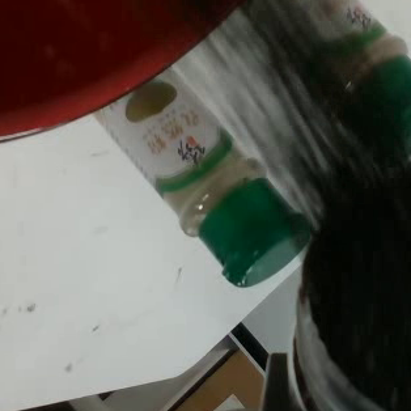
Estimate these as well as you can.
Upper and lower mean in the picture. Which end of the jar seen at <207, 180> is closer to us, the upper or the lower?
the lower end
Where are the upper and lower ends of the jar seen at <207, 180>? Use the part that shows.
<129, 86> and <282, 268>
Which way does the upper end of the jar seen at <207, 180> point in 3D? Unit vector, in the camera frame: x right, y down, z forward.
[-0.60, -0.72, 0.33]
